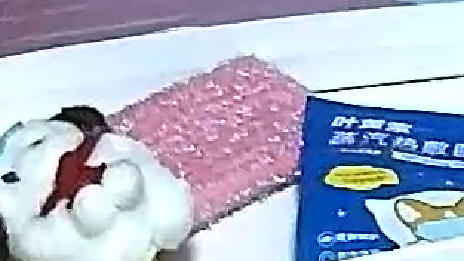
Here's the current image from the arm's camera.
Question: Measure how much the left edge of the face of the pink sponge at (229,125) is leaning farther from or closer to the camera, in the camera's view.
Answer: 5° farther

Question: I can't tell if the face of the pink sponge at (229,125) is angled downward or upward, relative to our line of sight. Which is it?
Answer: up

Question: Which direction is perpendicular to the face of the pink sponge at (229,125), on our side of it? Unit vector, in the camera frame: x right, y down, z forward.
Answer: (-0.05, -0.82, -0.57)

